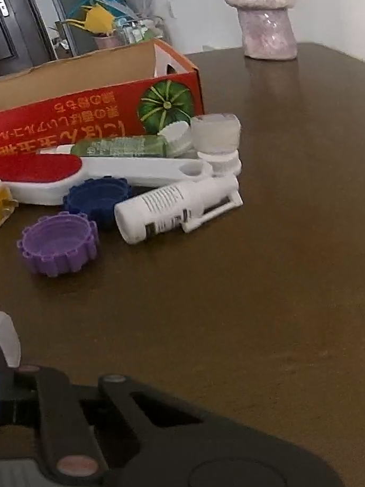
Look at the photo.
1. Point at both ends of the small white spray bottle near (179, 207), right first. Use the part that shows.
(240, 191) and (116, 224)
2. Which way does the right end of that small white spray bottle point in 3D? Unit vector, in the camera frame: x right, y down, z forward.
x=0.86, y=-0.24, z=0.45
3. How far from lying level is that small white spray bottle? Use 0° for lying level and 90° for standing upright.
7°.
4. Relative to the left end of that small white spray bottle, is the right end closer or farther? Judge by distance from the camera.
Farther.
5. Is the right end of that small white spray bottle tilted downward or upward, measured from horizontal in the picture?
Up.
